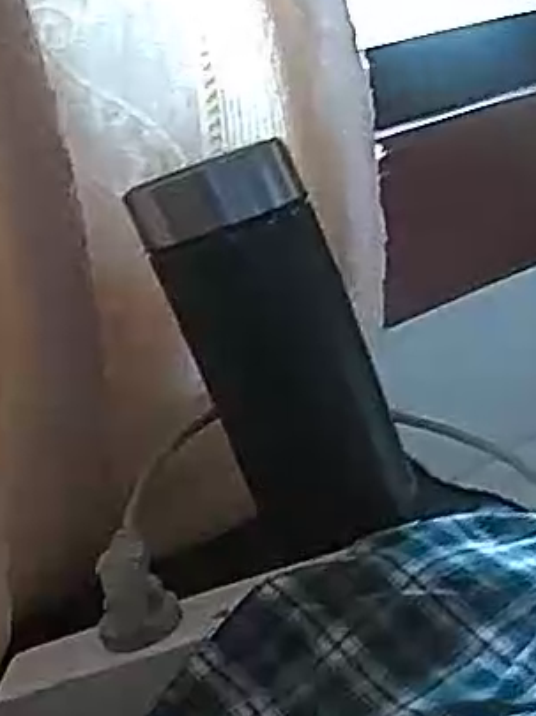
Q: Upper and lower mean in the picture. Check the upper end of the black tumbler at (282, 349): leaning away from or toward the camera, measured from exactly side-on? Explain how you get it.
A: Ends: upper (205, 160); lower (352, 543)
Axis, lower to upper (right, down, forward): [-0.33, -0.92, -0.21]
Result: Toward.
